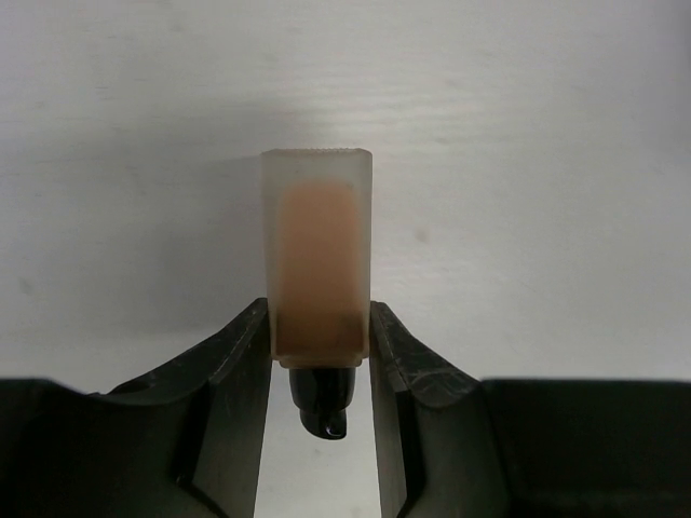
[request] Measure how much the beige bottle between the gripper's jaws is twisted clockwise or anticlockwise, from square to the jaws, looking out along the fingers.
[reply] anticlockwise by 3°
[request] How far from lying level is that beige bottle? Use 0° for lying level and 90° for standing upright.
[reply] 5°
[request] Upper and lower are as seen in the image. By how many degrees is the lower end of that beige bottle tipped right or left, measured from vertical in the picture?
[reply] right by 3°
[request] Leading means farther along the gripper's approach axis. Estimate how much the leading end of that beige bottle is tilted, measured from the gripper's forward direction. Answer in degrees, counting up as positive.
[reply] 49
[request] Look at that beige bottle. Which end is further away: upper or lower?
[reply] the lower end
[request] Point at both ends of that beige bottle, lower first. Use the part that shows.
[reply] column 323, row 368 and column 313, row 149
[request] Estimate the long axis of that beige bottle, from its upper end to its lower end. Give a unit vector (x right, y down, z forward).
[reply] x=0.04, y=0.99, z=0.16
